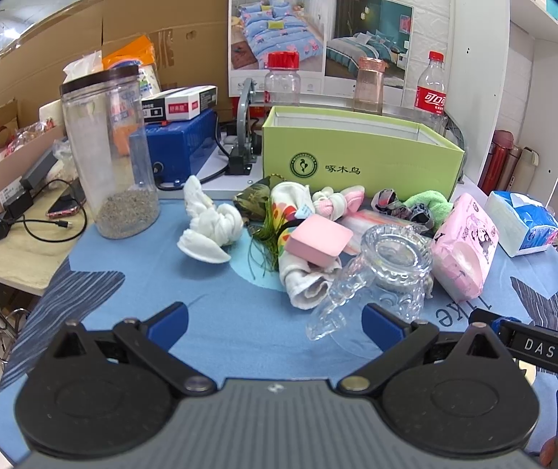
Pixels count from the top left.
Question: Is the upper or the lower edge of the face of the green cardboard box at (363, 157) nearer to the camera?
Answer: upper

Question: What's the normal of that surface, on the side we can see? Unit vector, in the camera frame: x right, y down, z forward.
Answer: x=-0.05, y=0.59, z=-0.81

